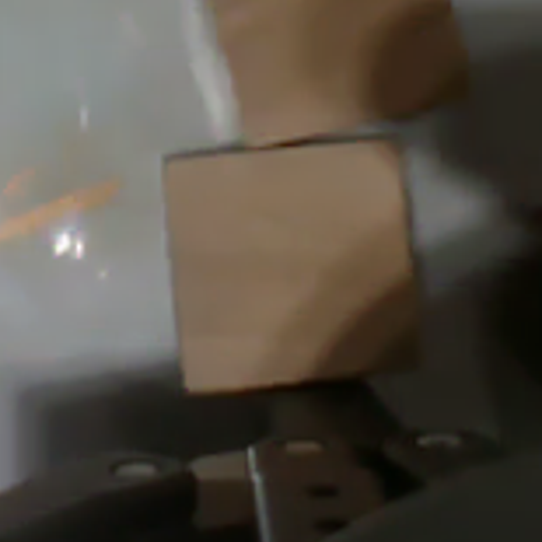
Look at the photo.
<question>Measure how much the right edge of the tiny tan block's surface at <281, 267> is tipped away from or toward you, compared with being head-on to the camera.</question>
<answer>0 deg</answer>
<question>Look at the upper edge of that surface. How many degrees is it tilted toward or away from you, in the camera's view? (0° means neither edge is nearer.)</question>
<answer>away by 1 deg</answer>
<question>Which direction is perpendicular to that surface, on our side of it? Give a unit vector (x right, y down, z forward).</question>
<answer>x=-0.01, y=-0.01, z=-1.00</answer>
